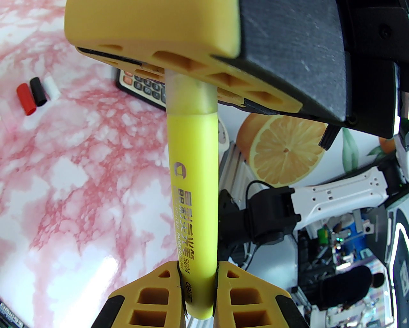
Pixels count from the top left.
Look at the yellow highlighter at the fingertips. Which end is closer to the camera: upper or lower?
Upper.
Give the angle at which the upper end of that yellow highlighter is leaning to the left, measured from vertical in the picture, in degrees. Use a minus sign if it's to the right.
2
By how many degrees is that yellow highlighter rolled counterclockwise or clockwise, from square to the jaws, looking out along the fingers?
3 deg CCW.
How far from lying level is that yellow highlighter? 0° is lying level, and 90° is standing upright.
29 deg.
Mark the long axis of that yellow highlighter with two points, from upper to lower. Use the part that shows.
191,69 and 200,319
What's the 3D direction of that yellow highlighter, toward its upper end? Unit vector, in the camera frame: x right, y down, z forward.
[-0.02, -0.95, -0.30]
